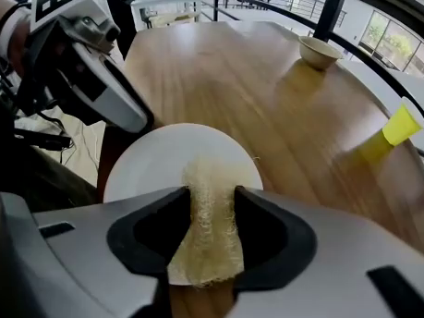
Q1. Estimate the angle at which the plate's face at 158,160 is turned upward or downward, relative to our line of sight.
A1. 19° upward

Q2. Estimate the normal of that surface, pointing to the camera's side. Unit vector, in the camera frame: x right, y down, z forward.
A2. [0.06, -0.31, -0.95]

